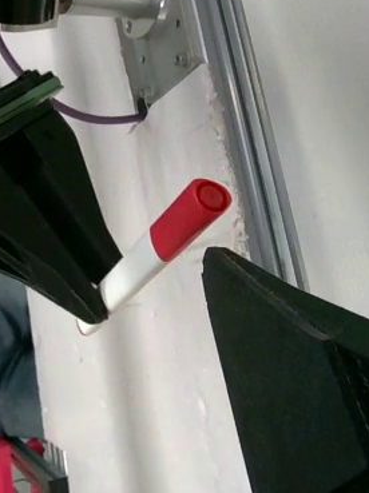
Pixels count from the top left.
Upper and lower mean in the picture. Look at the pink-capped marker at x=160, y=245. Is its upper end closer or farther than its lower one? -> Closer
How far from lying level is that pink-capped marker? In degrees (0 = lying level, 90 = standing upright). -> 1 degree
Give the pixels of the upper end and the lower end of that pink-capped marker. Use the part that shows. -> x=220, y=183 and x=101, y=306
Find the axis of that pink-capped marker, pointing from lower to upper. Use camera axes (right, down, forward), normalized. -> [0.45, -0.43, -0.79]
